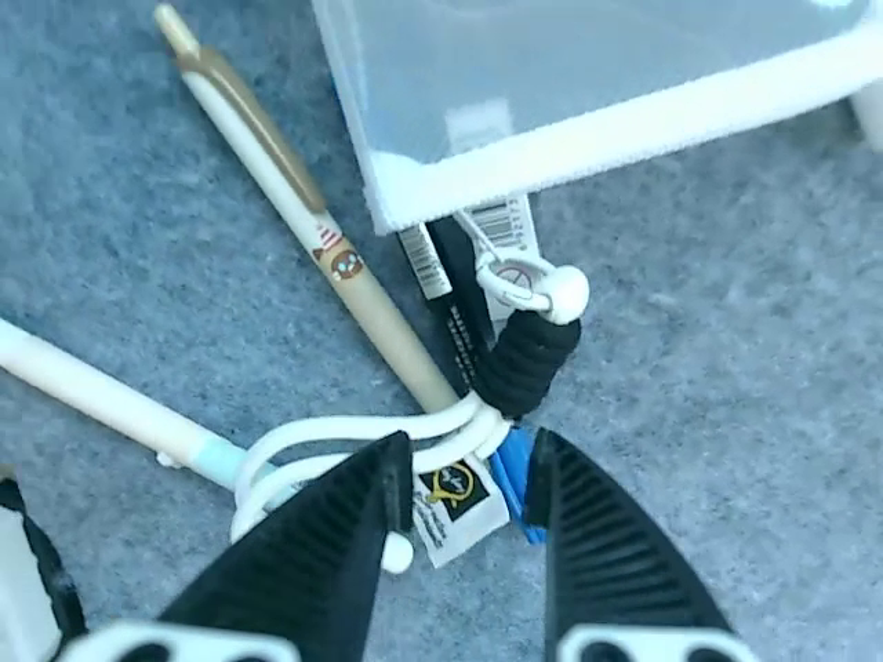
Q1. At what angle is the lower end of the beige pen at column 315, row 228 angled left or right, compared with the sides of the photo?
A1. 35° right

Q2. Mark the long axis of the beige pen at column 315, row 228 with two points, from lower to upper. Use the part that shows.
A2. column 444, row 410 and column 159, row 6

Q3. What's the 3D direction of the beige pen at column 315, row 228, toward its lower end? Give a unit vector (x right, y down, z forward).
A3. (0.55, 0.81, 0.21)

